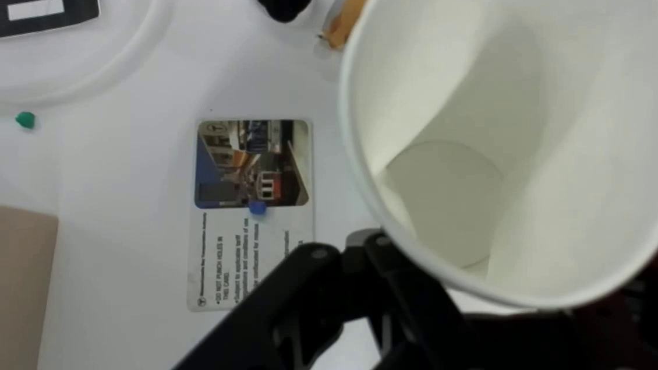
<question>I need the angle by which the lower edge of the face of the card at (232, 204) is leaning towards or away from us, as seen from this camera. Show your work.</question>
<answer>Normal (right, down, forward): x=0.00, y=-0.17, z=-0.99
Result: Towards us by 7°</answer>
